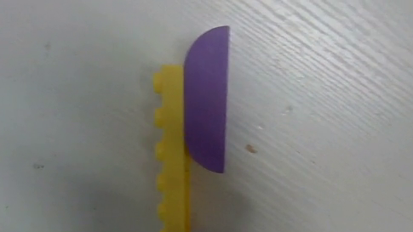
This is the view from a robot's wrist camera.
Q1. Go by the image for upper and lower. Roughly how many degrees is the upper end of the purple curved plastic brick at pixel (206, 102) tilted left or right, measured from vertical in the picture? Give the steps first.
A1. Ends: upper (208, 25); lower (204, 171)
Result: Right by 1 deg

